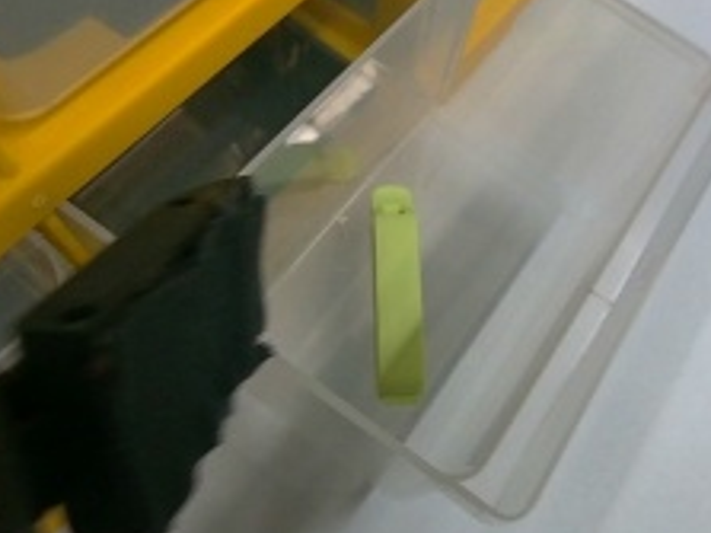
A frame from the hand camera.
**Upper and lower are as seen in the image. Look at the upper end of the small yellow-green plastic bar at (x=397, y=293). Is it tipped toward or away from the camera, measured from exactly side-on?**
Away

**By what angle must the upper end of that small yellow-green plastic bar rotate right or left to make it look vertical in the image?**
Turn it right by 2°

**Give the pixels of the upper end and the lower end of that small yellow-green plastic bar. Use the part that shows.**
(x=393, y=186) and (x=402, y=404)

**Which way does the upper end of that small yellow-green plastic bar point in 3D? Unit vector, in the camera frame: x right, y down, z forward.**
[-0.02, -0.94, 0.34]

